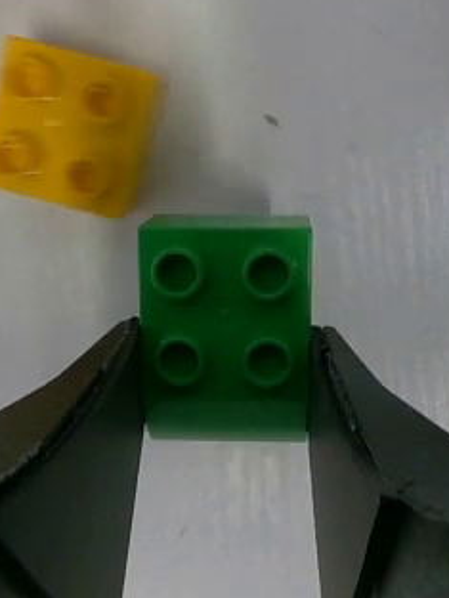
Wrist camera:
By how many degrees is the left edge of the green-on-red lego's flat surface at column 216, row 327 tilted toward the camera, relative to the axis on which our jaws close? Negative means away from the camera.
-3
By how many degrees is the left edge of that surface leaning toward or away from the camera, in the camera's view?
7 deg away
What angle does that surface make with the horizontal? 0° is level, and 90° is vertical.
4 deg
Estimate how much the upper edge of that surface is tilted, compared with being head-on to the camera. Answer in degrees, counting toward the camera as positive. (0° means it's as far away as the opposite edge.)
12
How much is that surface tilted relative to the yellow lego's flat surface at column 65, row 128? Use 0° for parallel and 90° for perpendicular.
5 deg
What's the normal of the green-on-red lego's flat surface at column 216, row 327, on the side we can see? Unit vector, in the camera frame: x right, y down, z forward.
(-0.11, 0.17, -0.98)
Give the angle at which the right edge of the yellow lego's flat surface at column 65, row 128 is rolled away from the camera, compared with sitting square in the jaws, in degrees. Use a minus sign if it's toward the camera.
0
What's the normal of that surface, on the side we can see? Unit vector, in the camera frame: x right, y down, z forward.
(-0.06, 0.24, -0.97)
